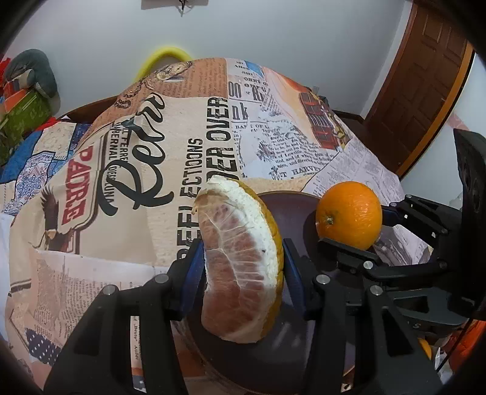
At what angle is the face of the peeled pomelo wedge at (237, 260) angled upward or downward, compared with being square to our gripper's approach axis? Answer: Up by 24 degrees.
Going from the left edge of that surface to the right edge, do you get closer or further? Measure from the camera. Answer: Closer.
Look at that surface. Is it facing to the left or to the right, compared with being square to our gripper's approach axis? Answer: Left.
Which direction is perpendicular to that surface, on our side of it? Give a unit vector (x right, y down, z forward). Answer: x=-0.47, y=-0.13, z=-0.87
